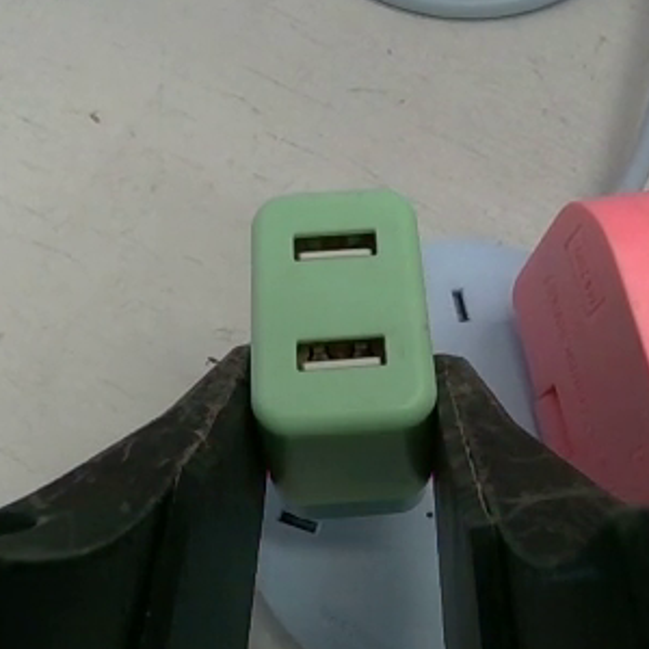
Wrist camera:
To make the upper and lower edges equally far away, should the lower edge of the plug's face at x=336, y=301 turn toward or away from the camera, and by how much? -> Turn it away from the camera by 27°.
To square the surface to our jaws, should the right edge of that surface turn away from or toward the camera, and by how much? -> Turn it toward the camera by 1°.
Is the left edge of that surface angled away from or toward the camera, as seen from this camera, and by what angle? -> Away by 3°.
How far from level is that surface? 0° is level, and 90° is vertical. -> 6°.
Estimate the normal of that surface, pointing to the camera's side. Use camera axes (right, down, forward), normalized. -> [-0.06, -0.44, -0.90]
